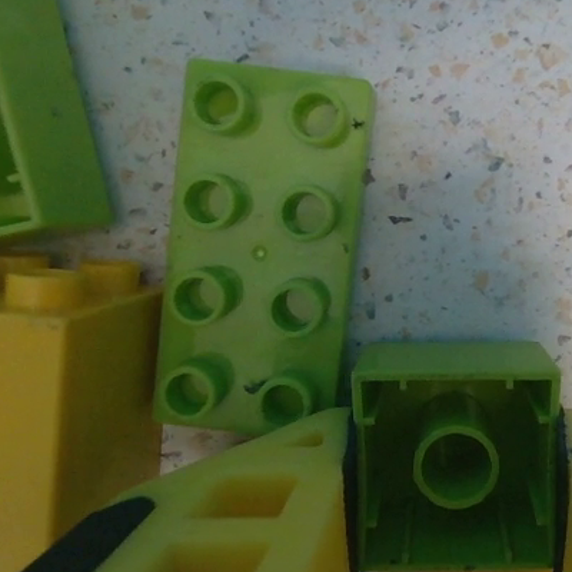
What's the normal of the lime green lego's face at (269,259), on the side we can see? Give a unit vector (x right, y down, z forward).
x=-0.23, y=0.13, z=-0.97
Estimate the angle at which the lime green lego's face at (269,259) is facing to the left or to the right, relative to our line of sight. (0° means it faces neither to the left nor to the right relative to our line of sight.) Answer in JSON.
{"direction": "left", "degrees": 15}
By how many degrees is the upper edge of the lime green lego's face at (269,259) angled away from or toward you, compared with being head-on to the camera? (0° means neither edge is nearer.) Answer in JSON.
{"direction": "toward", "degrees": 5}
